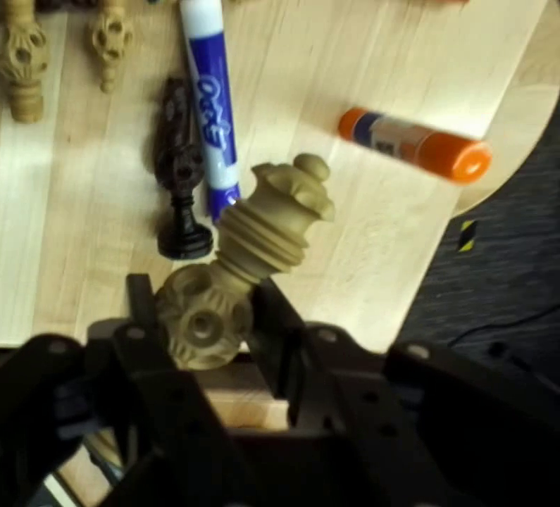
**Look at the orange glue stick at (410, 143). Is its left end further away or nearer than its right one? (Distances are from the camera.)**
Further away

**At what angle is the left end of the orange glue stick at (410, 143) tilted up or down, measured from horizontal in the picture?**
20° up

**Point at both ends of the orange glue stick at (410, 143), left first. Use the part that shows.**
(341, 118) and (486, 170)

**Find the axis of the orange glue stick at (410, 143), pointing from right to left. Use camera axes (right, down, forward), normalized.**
(-0.45, -0.44, 0.78)

